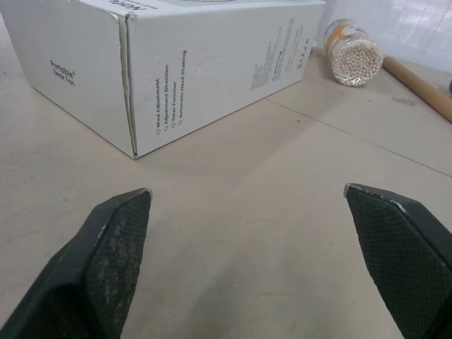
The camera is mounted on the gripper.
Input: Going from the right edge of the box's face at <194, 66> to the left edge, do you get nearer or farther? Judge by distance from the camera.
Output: nearer
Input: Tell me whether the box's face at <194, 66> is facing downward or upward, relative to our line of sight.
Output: down
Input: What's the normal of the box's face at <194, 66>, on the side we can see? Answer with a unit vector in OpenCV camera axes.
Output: [0.77, 0.47, -0.42]
